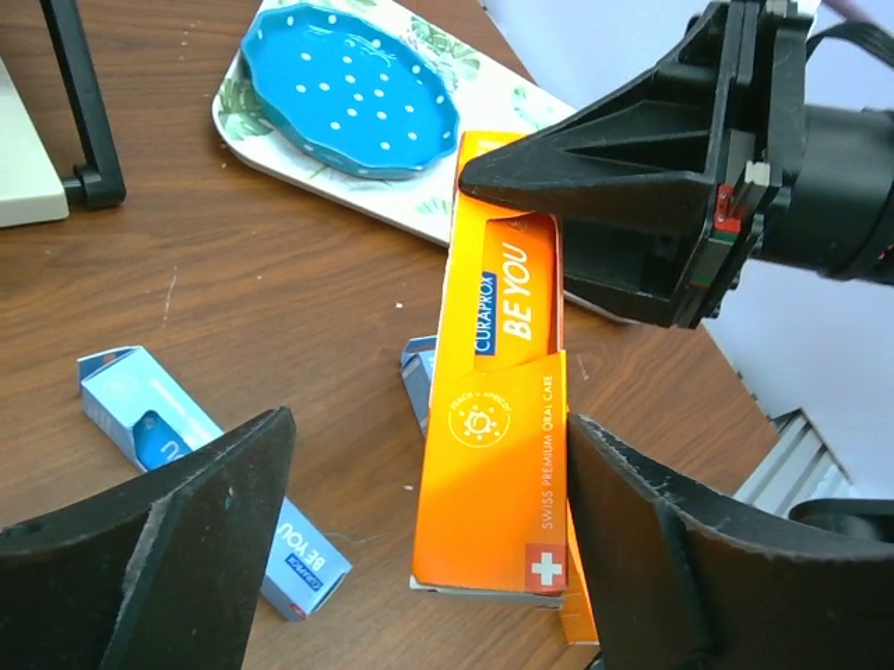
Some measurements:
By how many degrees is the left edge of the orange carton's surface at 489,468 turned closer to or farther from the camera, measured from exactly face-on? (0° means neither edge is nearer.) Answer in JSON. {"direction": "farther", "degrees": 3}
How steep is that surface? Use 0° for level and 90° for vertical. 35 deg.
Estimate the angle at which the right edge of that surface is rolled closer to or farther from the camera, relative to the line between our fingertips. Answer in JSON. {"direction": "closer", "degrees": 7}
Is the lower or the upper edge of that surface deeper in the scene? Upper.
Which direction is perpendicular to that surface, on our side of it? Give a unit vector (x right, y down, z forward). (-0.12, -0.54, -0.83)
